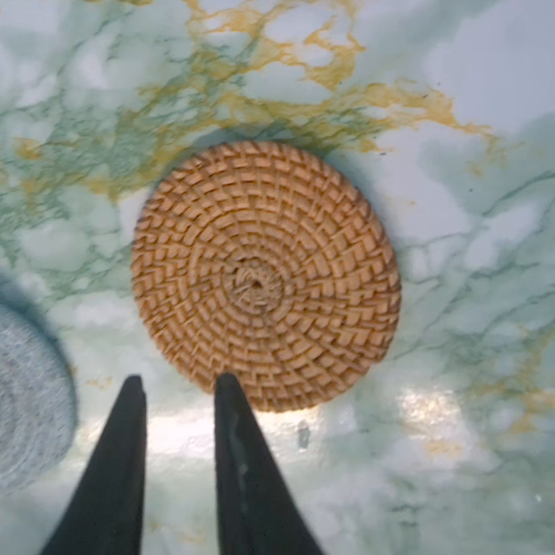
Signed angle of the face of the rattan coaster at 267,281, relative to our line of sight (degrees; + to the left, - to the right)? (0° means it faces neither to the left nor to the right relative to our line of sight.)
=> 3
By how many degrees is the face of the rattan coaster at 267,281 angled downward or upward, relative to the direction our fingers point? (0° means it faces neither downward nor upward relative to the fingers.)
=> Up by 18°
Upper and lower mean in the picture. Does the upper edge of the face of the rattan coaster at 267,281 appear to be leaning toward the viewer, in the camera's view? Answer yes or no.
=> Yes
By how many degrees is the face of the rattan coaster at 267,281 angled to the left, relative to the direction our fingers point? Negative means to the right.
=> 15
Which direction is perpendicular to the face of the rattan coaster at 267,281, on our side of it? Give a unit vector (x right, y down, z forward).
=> [-0.03, 0.40, -0.92]
